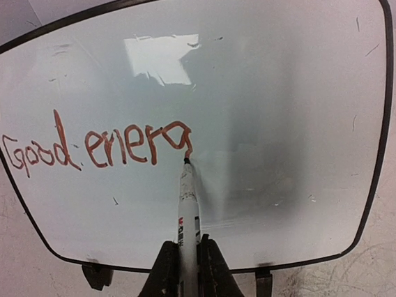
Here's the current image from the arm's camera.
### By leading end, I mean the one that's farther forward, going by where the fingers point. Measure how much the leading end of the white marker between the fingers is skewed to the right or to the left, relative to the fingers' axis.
to the left by 1 degree

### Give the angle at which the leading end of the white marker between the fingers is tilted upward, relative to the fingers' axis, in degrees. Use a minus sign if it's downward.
-5

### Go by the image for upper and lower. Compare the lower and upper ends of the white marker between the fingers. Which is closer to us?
the lower end

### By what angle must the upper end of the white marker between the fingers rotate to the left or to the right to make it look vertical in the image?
turn it to the right by 2 degrees

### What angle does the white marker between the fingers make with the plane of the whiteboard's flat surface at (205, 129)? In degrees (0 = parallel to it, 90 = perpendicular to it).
82 degrees

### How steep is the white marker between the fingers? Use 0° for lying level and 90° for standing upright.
30 degrees

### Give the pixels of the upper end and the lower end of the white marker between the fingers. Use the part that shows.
(186, 158) and (190, 296)

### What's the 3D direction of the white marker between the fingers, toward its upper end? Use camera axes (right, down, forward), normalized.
(-0.05, -0.43, 0.90)

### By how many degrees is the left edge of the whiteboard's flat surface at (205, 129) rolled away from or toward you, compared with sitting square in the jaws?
away from me by 7 degrees

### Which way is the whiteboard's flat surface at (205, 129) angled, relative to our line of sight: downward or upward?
downward

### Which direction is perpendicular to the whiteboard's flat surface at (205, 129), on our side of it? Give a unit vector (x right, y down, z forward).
(-0.09, 0.42, -0.90)

